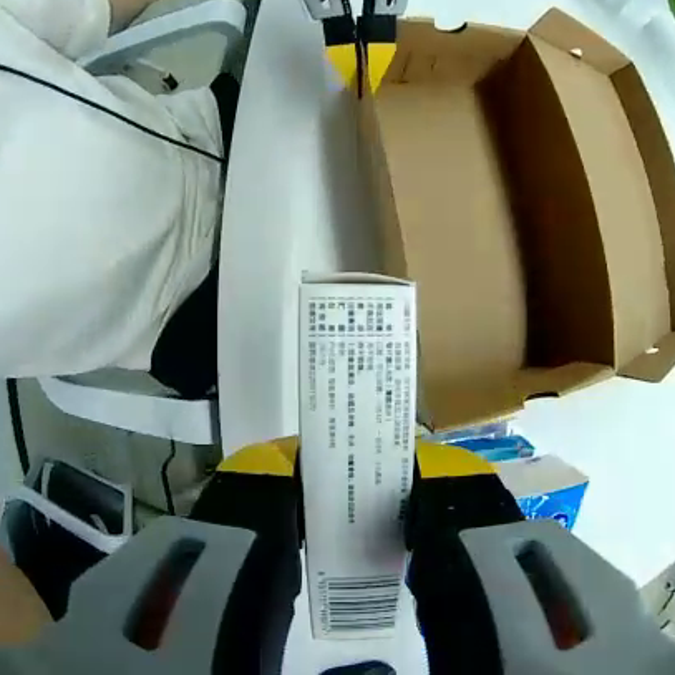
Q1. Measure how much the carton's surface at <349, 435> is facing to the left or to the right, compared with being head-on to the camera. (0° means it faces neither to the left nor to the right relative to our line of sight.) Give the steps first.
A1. Normal (right, down, forward): (0.03, 0.05, -1.00)
Result: To the right by 4°

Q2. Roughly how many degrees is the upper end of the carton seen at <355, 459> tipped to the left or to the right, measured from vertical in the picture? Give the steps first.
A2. Ends: upper <348, 274>; lower <360, 638>
Result: To the left by 2°

